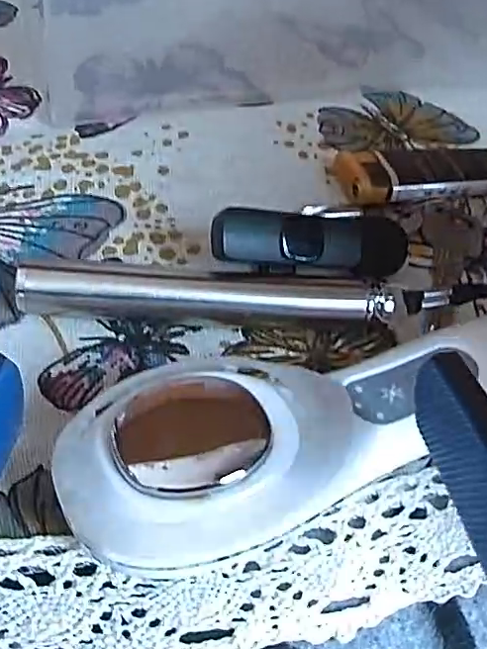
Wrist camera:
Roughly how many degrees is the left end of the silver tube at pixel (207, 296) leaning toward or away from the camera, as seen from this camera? 6° toward the camera.
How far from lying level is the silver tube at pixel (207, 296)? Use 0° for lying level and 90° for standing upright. 1°.
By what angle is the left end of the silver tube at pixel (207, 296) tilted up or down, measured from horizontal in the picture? 3° up.
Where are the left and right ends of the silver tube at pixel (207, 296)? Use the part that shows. (14, 283) and (401, 302)
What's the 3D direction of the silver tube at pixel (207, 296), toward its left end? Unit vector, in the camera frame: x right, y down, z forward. [-0.99, -0.04, -0.15]
